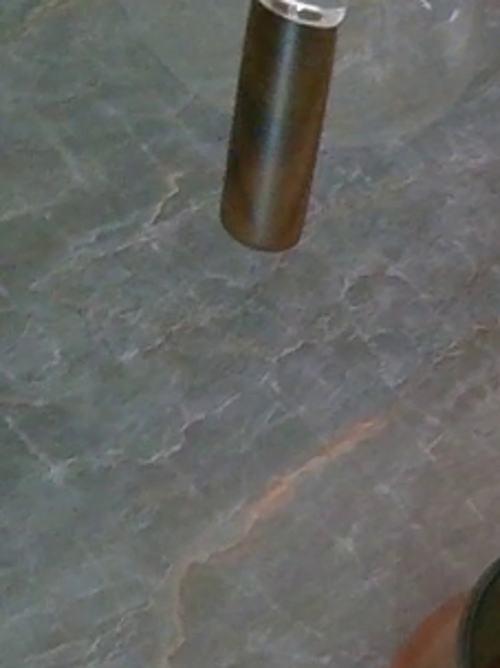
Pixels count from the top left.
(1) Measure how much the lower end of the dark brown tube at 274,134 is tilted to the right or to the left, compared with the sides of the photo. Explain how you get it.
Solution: Ends: lower 255,248; upper 294,12
Result: Left by 9°
